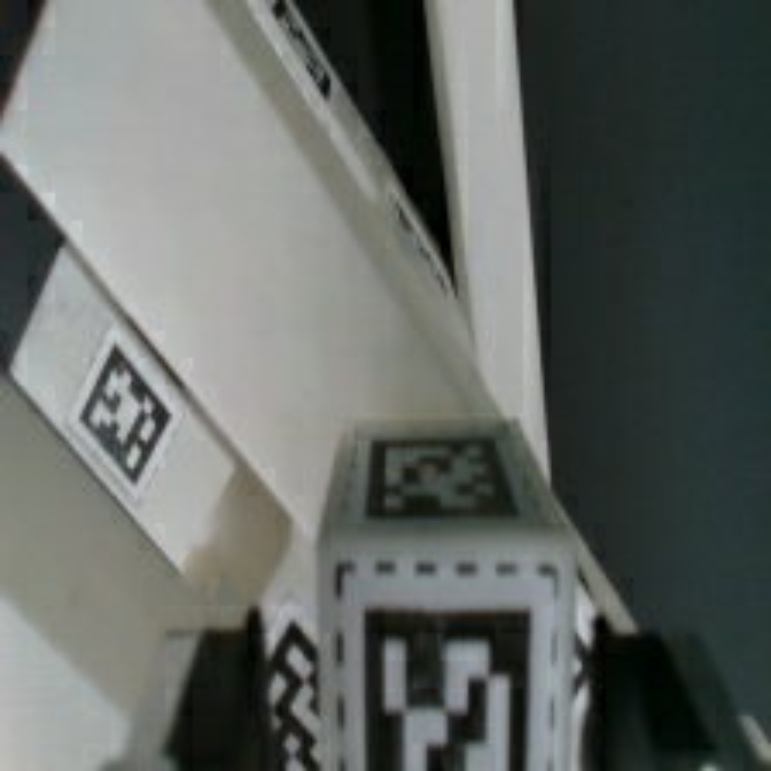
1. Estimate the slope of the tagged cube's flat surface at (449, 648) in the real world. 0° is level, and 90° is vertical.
7 degrees
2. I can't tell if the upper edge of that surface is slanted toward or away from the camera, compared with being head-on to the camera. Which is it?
Toward the camera
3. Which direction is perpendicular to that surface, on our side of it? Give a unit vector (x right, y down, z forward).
[0.00, 0.30, -0.95]
